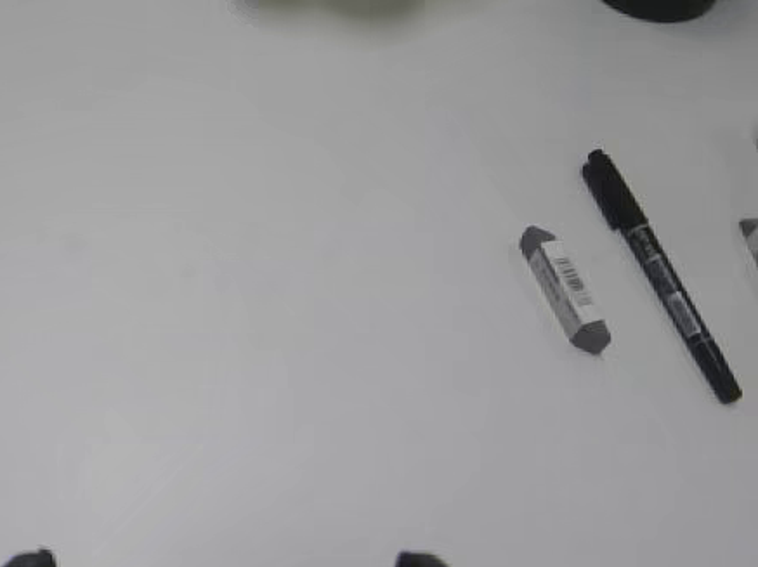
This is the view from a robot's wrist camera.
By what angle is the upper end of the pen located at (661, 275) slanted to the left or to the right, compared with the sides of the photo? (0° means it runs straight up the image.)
30° to the left.
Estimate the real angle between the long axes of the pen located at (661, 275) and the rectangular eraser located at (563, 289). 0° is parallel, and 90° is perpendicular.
2°.
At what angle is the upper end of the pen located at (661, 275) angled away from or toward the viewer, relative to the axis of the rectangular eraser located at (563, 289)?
0°.
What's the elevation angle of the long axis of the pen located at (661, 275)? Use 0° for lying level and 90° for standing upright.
1°.
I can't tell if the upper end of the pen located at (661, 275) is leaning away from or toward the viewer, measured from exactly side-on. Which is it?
Away from the viewer.
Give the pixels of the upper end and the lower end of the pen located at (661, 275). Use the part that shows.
(590, 153) and (734, 401)
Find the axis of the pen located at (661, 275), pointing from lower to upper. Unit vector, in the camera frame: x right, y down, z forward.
x=-0.34, y=-0.82, z=0.46
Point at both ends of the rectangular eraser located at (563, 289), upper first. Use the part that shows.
(528, 227) and (599, 352)
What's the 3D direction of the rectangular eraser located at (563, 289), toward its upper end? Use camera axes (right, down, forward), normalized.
x=-0.36, y=-0.80, z=0.47
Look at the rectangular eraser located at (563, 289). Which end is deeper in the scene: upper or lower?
The upper end.
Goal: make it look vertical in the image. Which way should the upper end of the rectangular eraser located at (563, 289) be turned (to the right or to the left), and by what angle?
Turn it 30° to the right.
